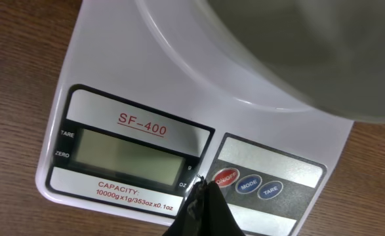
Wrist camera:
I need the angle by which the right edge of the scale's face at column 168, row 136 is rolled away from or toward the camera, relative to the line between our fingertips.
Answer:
10 deg away from the camera
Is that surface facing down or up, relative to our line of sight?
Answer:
down
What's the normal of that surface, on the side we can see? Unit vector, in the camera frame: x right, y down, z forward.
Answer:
x=0.09, y=0.24, z=-0.97
